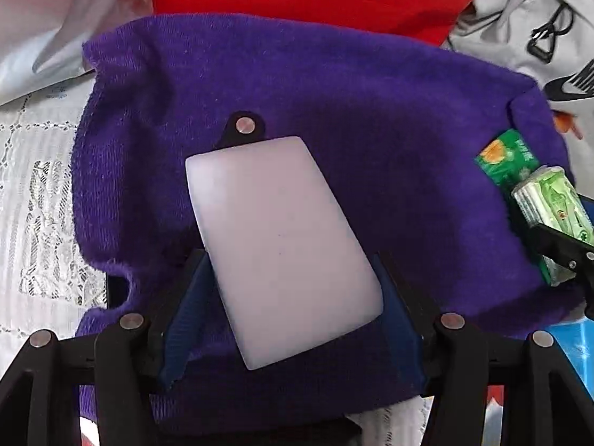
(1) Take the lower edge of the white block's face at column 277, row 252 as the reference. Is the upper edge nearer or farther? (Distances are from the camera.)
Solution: Farther.
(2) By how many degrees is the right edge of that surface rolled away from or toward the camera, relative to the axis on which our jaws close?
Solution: Away from the camera by 6°.
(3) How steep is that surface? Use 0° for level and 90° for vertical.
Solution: 9°.
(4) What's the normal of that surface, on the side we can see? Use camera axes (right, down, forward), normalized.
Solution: (0.14, -0.36, -0.92)
